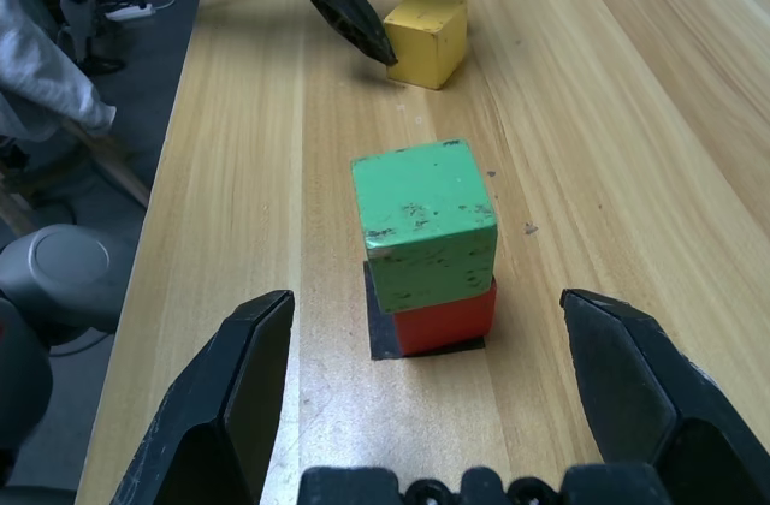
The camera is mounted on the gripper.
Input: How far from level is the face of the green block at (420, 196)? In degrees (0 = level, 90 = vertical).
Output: 3 deg
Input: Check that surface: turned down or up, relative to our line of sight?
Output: up
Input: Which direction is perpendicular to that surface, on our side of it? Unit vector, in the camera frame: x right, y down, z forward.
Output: [-0.10, -0.58, -0.81]
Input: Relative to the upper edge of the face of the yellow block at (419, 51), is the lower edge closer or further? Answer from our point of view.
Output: further
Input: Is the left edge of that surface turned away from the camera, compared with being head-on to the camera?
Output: yes
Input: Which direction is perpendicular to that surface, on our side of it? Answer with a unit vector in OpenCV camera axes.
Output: [-0.51, 0.76, -0.40]
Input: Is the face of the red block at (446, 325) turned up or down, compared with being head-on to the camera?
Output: down
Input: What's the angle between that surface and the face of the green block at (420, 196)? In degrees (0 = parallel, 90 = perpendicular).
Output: 87 deg
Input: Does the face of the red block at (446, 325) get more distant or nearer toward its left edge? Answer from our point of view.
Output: nearer
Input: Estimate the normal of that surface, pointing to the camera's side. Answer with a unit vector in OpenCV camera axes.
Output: [0.23, 0.74, -0.63]
